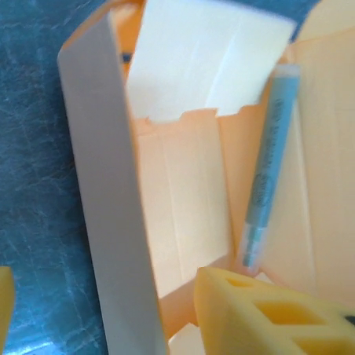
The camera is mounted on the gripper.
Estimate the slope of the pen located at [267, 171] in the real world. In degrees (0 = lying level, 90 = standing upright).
13°
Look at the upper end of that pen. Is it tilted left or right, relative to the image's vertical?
Right
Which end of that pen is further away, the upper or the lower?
Lower
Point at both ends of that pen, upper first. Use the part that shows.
[287, 64] and [247, 274]
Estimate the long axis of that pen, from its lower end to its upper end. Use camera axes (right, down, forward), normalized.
[0.12, -0.97, -0.23]
